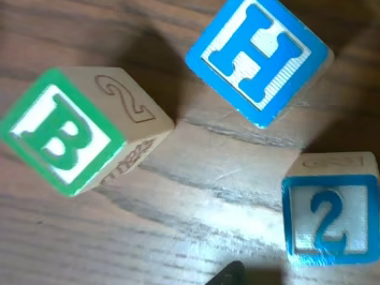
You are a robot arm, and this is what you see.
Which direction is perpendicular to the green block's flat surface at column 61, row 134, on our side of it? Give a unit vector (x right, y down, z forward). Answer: (-0.42, 0.19, -0.89)
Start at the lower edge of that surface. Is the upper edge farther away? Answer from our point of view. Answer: no
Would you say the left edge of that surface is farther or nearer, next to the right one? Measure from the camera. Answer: farther
